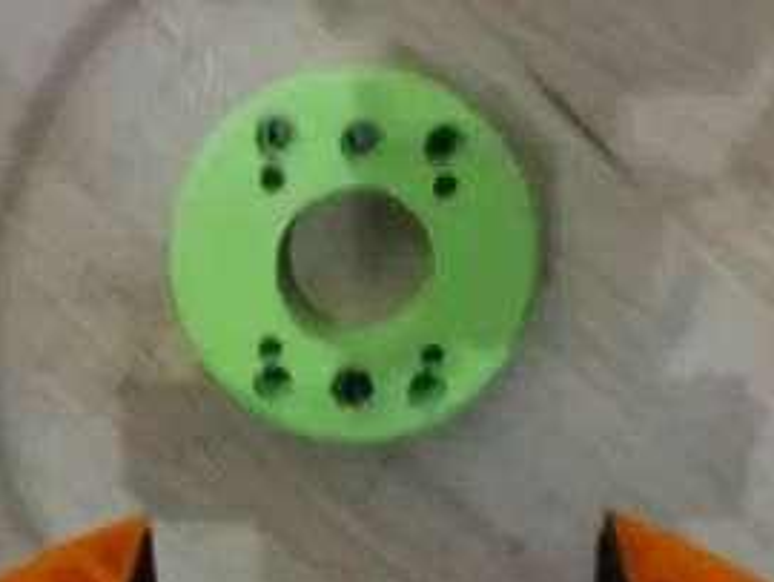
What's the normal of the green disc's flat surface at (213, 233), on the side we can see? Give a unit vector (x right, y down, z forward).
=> [0.05, 0.21, -0.98]
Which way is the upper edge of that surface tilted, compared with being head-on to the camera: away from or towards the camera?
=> Towards.
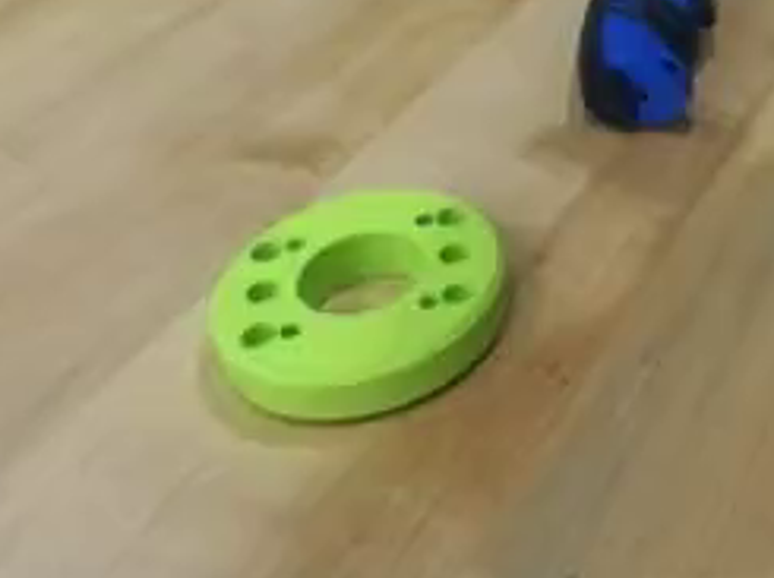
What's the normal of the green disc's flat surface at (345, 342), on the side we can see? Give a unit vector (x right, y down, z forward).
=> [-0.20, -0.71, -0.67]
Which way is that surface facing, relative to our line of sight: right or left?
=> Left.
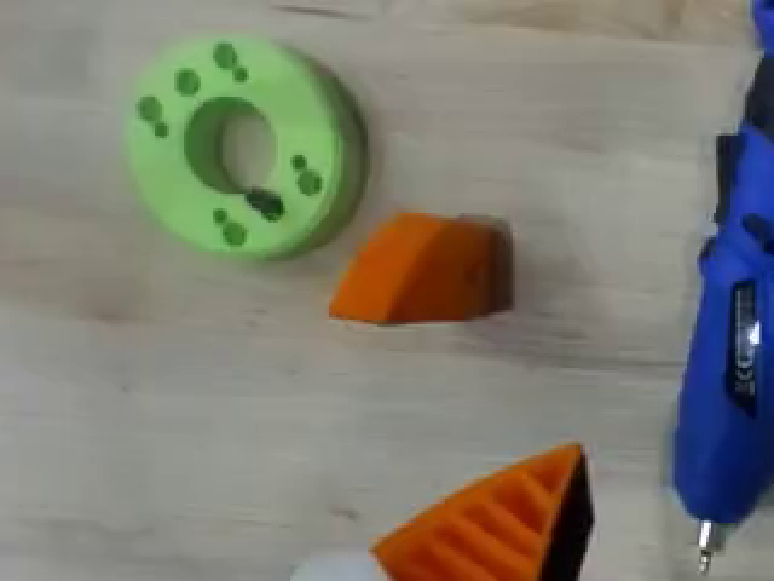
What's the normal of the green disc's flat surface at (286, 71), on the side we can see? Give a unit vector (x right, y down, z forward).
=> [-0.44, 0.01, -0.90]
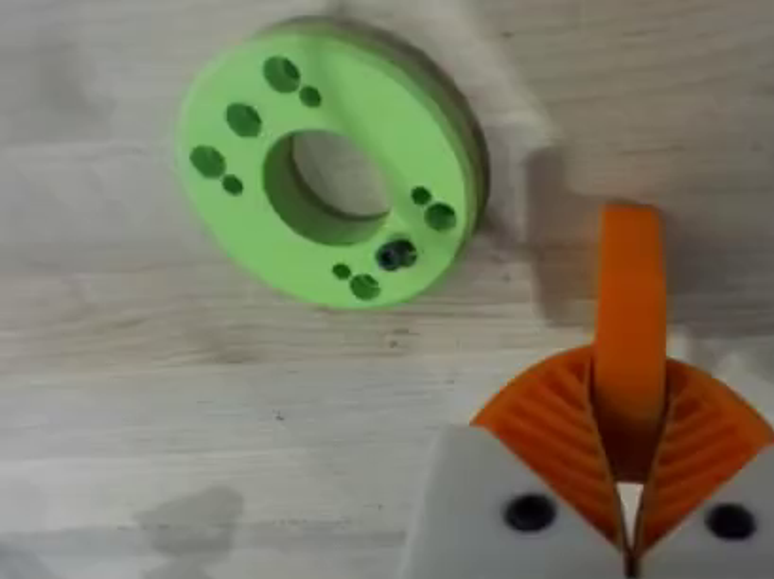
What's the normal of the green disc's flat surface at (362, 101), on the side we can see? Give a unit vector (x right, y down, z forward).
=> [-0.26, 0.51, -0.82]
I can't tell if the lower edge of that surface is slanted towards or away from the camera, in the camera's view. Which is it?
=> Away.
